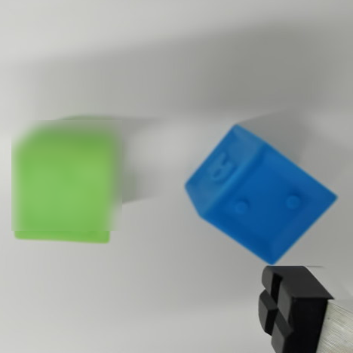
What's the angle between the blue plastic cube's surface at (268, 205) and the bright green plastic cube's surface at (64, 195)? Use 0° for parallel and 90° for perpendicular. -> 6°
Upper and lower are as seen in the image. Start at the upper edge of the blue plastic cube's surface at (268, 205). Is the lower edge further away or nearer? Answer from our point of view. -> further away
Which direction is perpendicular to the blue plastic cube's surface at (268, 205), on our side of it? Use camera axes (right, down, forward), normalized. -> x=0.06, y=0.28, z=-0.96
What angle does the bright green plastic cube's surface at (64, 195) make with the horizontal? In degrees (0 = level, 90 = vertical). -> 2°
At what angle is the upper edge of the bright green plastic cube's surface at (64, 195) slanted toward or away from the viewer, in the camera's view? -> toward by 20°
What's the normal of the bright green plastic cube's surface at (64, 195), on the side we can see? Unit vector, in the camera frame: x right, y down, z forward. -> x=0.16, y=0.29, z=-0.94
